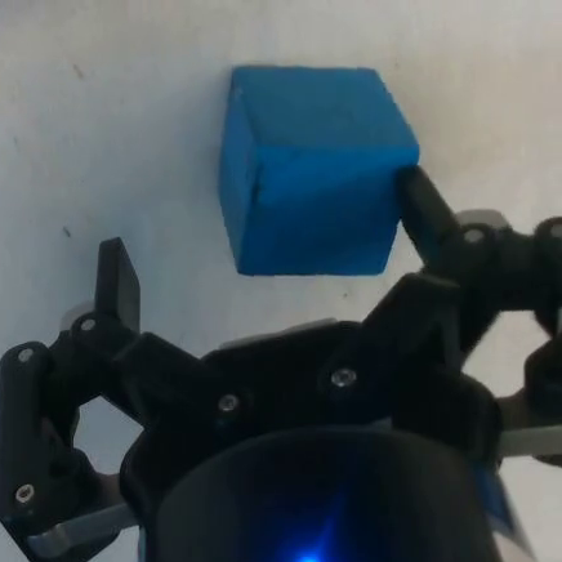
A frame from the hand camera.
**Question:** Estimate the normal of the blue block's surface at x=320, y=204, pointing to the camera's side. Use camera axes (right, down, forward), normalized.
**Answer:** x=0.14, y=0.64, z=-0.75

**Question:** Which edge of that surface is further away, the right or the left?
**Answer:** Right

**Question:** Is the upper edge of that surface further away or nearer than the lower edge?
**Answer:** Nearer

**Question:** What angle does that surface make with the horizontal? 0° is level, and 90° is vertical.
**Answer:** 4 degrees

